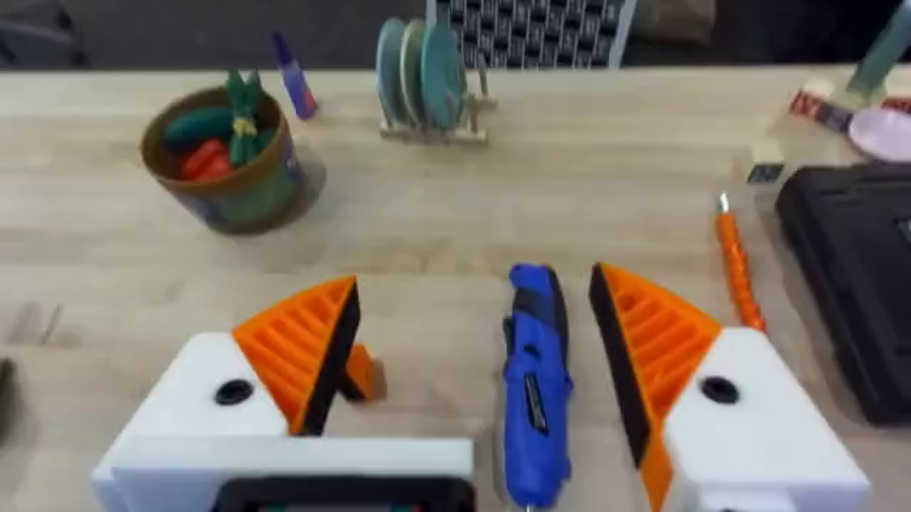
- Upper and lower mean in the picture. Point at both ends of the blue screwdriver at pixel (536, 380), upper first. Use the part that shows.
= (538, 264) and (534, 510)
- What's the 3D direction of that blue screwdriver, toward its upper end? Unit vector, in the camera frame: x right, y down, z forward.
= [0.10, -0.83, 0.55]
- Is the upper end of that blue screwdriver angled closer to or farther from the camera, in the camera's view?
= Farther.
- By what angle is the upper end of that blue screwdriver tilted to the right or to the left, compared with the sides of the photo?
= 1 degree right.
